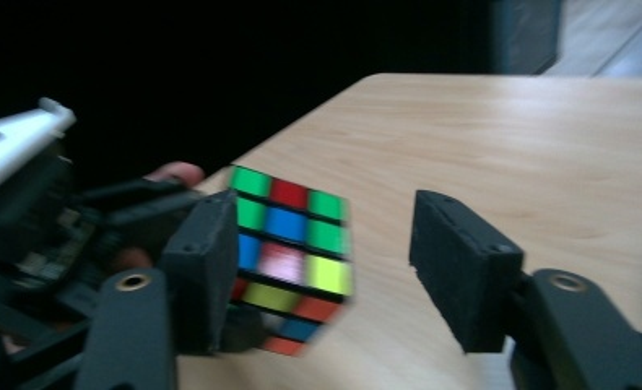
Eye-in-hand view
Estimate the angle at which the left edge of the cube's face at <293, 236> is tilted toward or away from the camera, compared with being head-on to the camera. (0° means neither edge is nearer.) 18 degrees toward
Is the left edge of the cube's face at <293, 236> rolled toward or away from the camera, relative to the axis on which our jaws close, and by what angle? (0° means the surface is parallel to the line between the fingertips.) 14 degrees toward
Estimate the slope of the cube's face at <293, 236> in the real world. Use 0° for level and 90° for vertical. 35 degrees
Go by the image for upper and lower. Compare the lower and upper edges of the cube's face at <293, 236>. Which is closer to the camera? lower
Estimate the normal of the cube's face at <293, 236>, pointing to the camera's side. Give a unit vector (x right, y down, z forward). x=0.30, y=-0.67, z=-0.68
